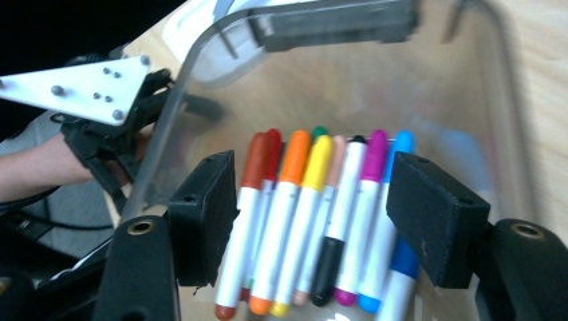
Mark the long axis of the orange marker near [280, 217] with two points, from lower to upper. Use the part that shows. [256, 314] and [302, 130]
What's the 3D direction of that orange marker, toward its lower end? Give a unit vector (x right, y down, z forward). [-0.24, 0.94, -0.24]
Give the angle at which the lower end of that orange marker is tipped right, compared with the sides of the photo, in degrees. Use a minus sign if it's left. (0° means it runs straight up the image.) -14
